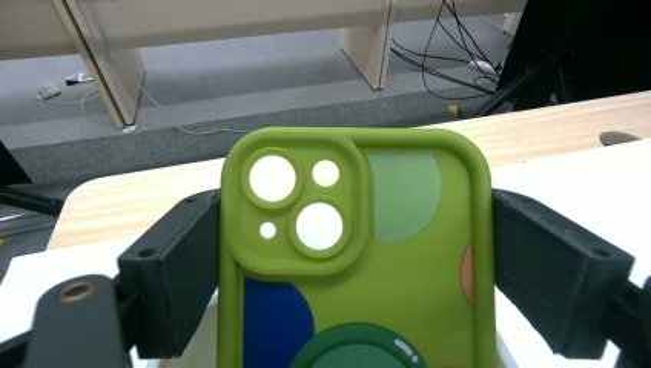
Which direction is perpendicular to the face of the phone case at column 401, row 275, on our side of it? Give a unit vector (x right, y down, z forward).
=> [0.02, -0.05, -1.00]
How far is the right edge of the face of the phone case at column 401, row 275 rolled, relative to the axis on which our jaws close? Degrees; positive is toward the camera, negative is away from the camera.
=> -1
